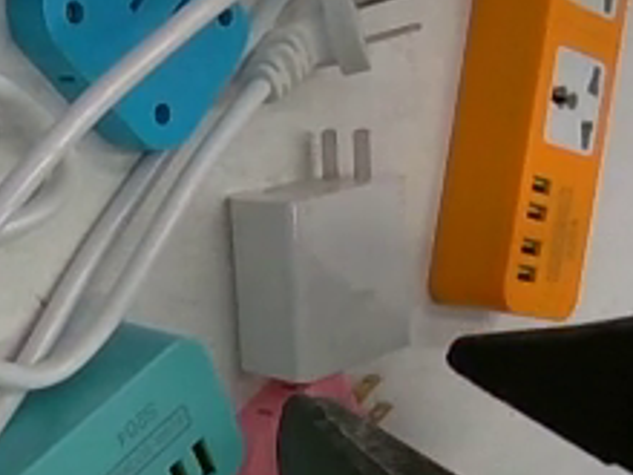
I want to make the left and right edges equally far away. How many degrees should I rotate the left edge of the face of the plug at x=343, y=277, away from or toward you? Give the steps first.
Normal (right, down, forward): [0.76, 0.06, -0.65]
Result: turn it 51 degrees away from me
